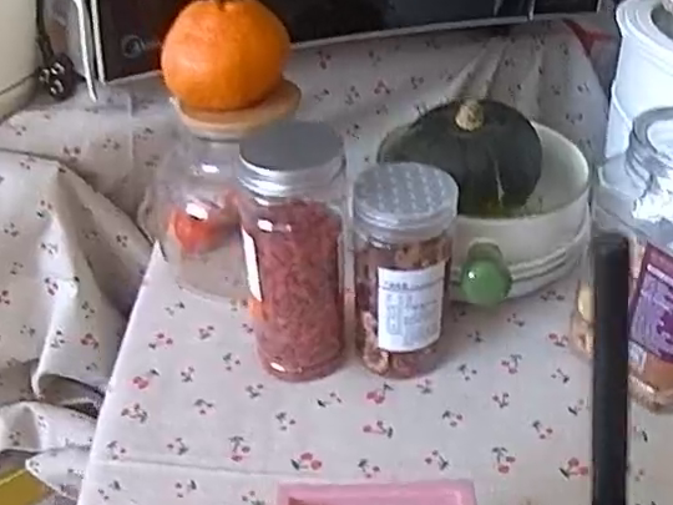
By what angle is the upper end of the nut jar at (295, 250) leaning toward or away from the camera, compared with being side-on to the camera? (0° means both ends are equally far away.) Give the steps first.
Ends: upper (297, 121); lower (299, 380)
Axis, lower to upper (right, down, forward): (0.01, -0.85, -0.53)
Result: 33° toward the camera

